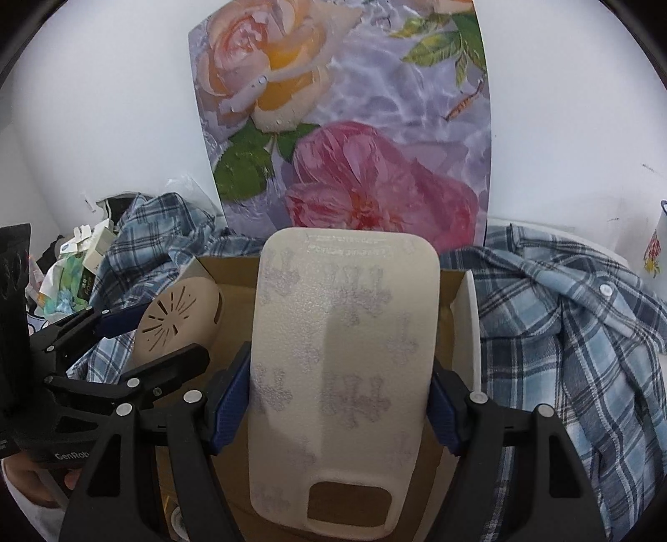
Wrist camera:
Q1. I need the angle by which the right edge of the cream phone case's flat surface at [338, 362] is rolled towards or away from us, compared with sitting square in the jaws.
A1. Towards by 10 deg.

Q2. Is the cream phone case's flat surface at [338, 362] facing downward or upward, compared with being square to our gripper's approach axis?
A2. Up.

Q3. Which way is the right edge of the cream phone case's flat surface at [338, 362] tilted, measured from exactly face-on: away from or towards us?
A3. Towards.

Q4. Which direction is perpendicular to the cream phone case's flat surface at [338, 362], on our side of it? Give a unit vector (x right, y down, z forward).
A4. x=-0.17, y=-0.24, z=-0.96

